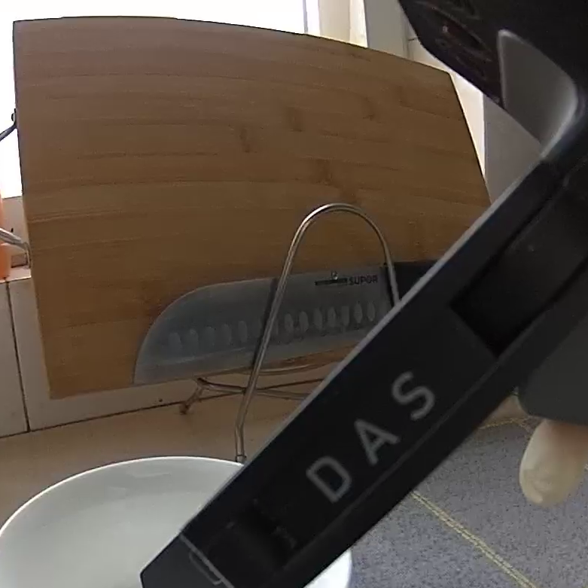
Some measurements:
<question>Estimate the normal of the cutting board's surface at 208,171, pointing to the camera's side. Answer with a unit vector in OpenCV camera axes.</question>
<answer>[0.47, -0.22, -0.85]</answer>
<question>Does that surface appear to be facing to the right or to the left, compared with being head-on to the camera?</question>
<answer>right</answer>
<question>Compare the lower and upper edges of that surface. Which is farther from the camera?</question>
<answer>the upper edge</answer>
